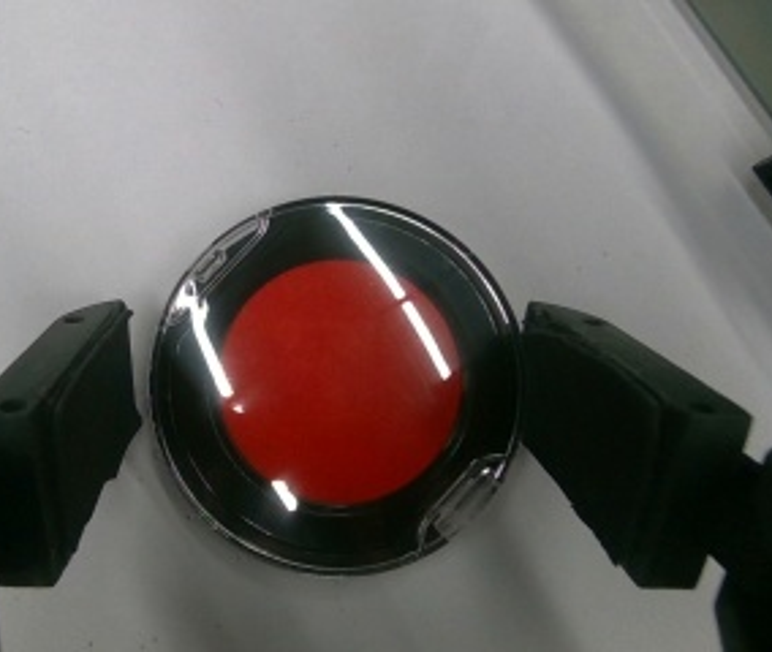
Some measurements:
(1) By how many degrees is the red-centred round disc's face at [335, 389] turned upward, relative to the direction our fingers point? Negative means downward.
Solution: 20
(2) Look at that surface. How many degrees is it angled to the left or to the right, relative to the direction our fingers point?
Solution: 1 deg to the left.
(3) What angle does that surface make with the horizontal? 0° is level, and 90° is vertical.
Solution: 1 deg.
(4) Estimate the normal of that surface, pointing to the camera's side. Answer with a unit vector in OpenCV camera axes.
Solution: x=0.17, y=-0.03, z=-0.99
